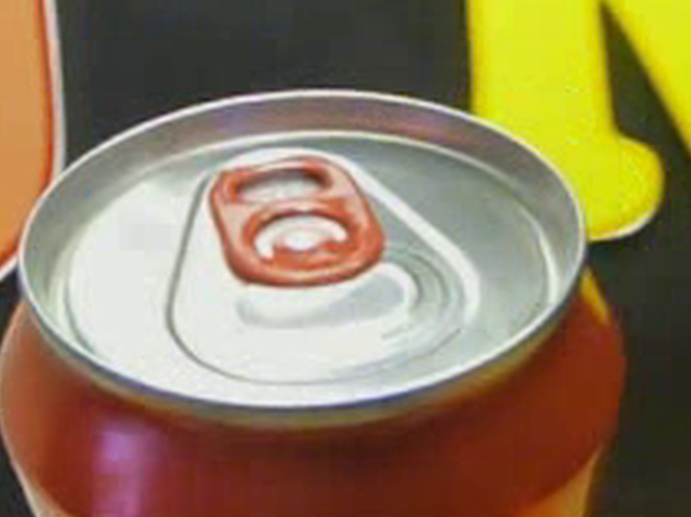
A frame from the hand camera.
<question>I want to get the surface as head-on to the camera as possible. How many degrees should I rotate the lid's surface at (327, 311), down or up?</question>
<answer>Turn it 37 deg down.</answer>
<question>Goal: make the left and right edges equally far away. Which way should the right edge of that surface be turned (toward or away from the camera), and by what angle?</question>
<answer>Turn it 2 deg toward the camera.</answer>
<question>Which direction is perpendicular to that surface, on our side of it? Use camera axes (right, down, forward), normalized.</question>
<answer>(0.04, -0.65, -0.76)</answer>
